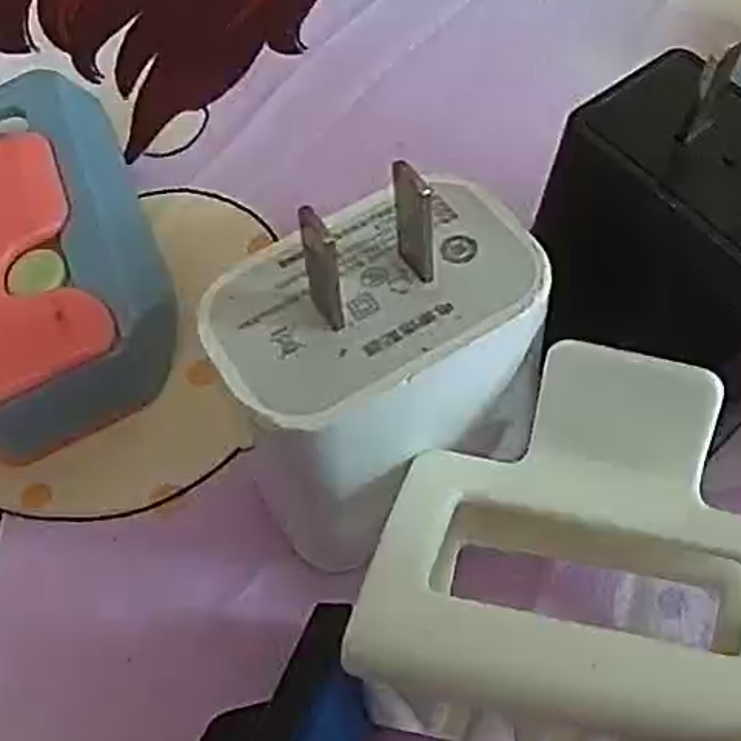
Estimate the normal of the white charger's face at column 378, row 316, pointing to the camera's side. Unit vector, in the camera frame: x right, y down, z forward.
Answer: x=-0.05, y=-0.52, z=-0.85
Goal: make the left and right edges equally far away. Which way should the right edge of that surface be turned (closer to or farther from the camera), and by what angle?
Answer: turn it 3° farther from the camera
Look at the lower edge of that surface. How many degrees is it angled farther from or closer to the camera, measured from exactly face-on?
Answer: 35° closer to the camera
